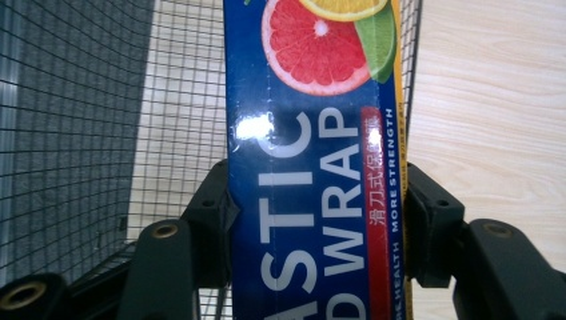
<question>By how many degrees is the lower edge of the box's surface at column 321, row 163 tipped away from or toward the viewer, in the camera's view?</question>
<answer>toward the viewer by 3°</answer>
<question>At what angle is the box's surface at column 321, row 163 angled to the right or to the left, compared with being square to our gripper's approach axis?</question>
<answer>to the left by 3°</answer>
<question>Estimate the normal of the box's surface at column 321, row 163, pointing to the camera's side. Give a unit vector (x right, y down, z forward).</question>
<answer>x=-0.06, y=-0.06, z=-1.00</answer>
